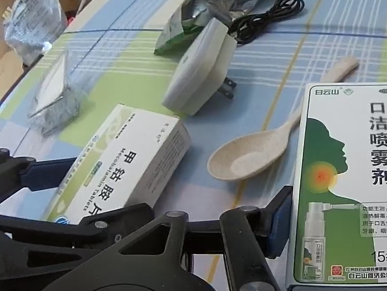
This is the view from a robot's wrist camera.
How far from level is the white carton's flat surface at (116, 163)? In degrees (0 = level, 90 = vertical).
3°
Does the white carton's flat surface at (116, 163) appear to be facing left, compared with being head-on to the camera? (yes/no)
yes
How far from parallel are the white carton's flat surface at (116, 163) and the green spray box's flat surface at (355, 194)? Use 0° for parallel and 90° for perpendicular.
2°
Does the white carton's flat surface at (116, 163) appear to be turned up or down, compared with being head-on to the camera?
up
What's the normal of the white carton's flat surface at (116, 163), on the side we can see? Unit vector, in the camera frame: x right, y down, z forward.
[-0.36, -0.61, -0.70]
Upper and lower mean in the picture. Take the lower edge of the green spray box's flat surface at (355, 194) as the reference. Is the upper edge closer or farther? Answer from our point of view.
farther
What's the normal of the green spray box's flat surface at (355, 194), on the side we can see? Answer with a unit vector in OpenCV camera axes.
[-0.38, -0.58, -0.72]
